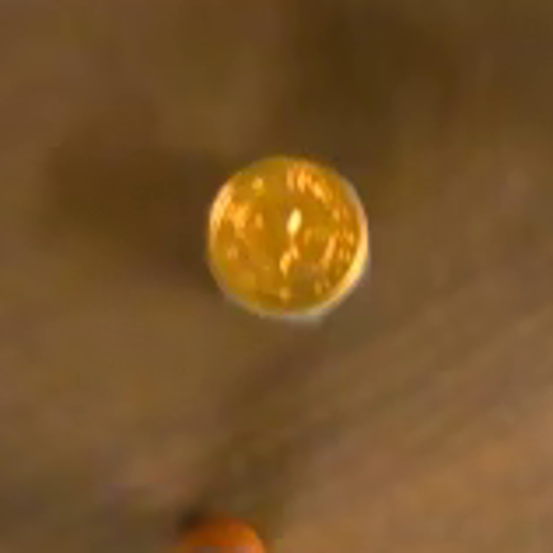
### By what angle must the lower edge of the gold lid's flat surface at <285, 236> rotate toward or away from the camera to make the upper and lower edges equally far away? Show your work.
Normal (right, down, forward): (-0.11, 0.00, -0.99)
Result: Turn it away from the camera by 2°.

